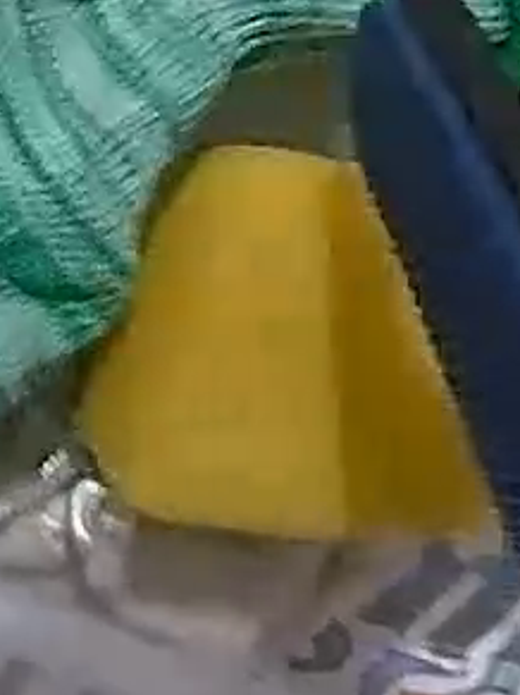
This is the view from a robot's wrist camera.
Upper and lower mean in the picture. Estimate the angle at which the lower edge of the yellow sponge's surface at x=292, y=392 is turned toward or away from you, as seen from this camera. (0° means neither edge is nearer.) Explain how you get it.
Normal (right, down, forward): x=0.21, y=0.05, z=-0.98
Result: Away by 5°.
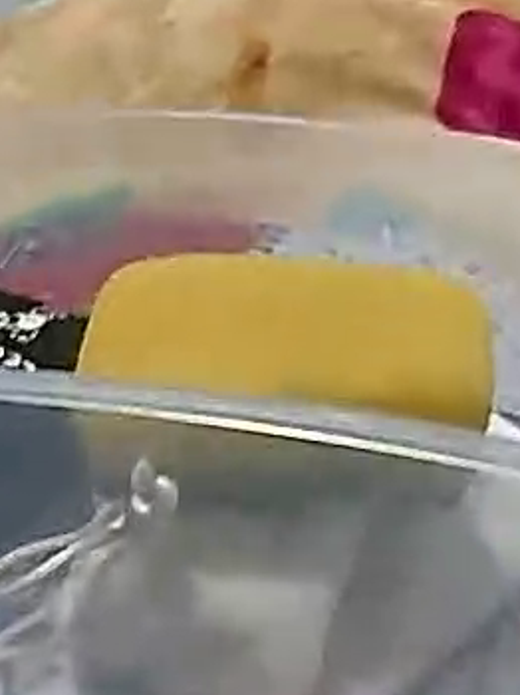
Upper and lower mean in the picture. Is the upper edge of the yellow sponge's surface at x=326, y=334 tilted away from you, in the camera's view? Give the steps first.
Normal (right, down, forward): x=0.09, y=-0.66, z=-0.75
Result: Yes.
